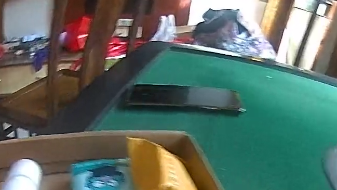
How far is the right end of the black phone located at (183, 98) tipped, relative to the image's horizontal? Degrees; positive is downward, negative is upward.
5
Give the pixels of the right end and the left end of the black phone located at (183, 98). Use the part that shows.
(245, 105) and (121, 94)
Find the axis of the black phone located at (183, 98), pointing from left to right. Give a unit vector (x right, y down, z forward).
(0.99, 0.10, -0.03)
